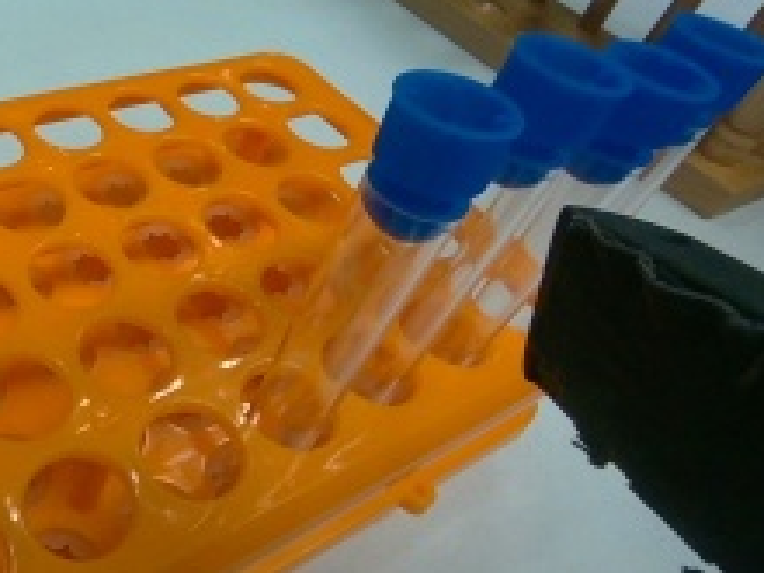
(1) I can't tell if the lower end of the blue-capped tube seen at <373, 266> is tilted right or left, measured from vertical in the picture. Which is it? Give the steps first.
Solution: Ends: lower <274, 440>; upper <475, 83>
Result: Left.
